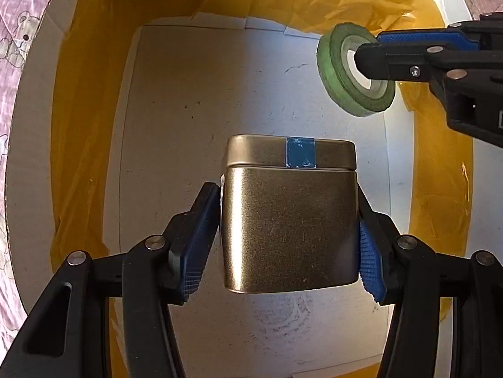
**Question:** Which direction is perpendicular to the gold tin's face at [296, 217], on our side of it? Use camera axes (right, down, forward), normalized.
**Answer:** x=0.13, y=-0.05, z=-0.99

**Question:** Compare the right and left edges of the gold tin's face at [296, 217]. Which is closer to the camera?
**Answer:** left

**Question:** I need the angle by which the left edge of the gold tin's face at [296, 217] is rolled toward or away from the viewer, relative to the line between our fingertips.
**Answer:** toward by 13°

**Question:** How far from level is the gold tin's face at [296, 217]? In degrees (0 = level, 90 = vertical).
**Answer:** 3°

